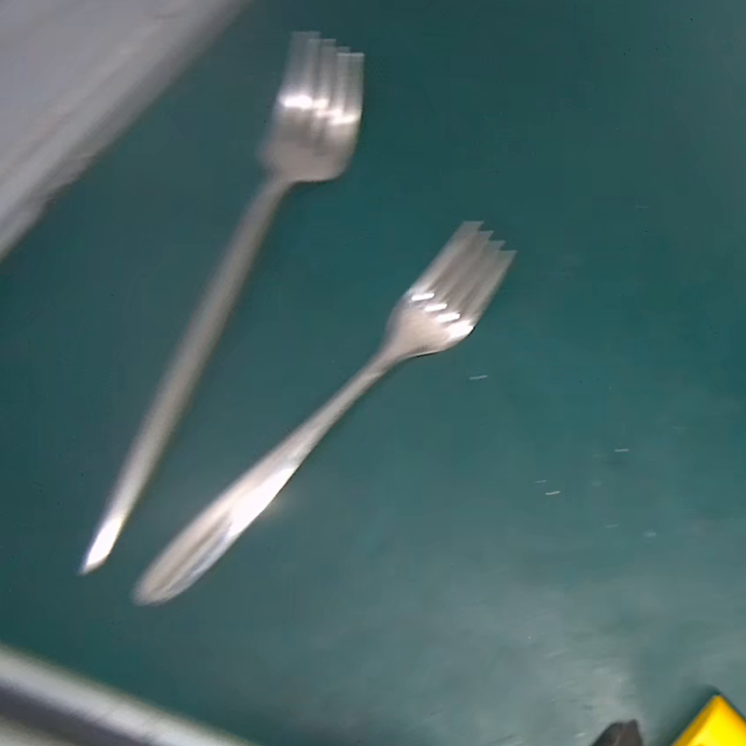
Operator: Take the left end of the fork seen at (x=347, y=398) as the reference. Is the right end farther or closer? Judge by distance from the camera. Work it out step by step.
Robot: Ends: right (x=504, y=244); left (x=138, y=603)
Axis, left to right (right, down, forward): (0.65, -0.75, -0.10)
Result: closer
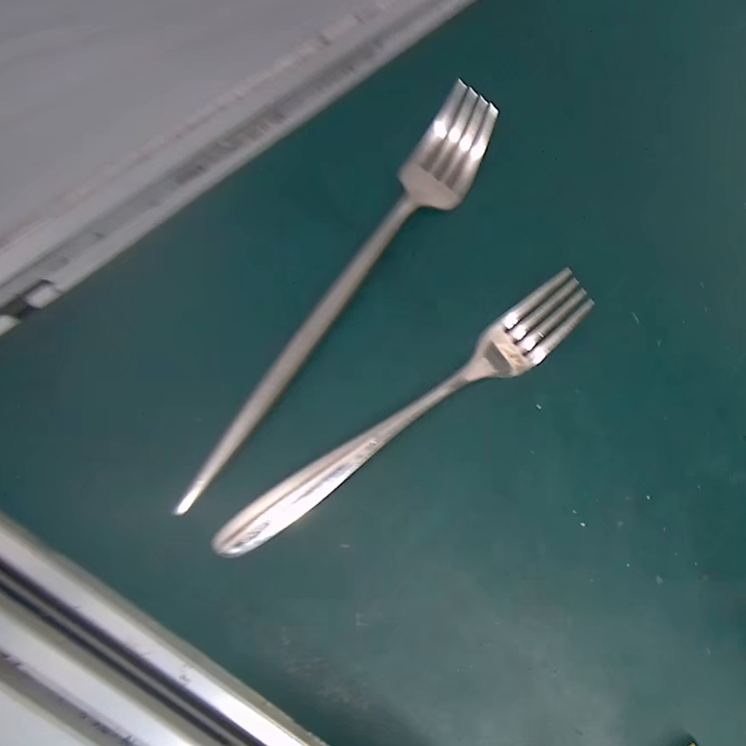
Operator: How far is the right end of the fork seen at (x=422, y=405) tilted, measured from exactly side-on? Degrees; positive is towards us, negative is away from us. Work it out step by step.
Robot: Ends: right (x=586, y=291); left (x=215, y=551)
Axis, left to right (right, down, forward): (0.80, -0.60, -0.03)
Result: 1
